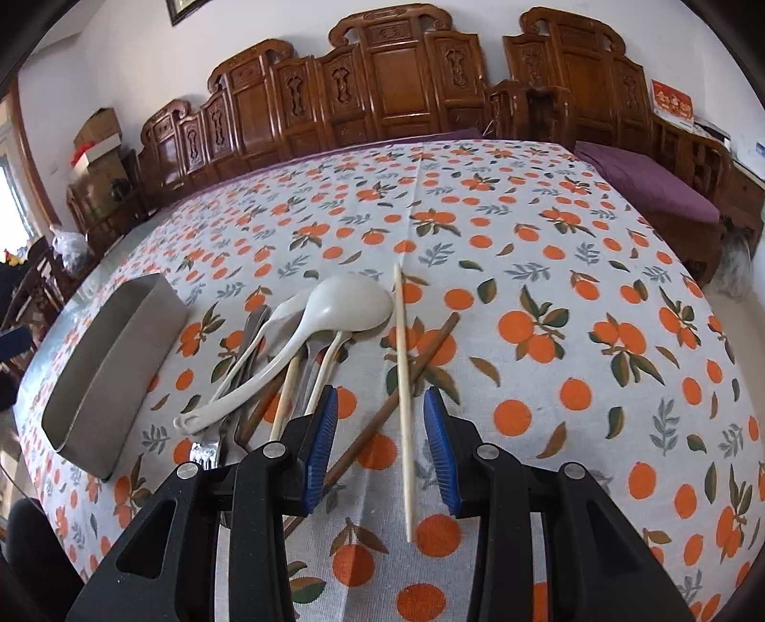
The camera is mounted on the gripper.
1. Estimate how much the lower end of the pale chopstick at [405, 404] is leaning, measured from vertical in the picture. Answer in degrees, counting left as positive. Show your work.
Ends: lower [410, 542]; upper [396, 263]
Result: -3
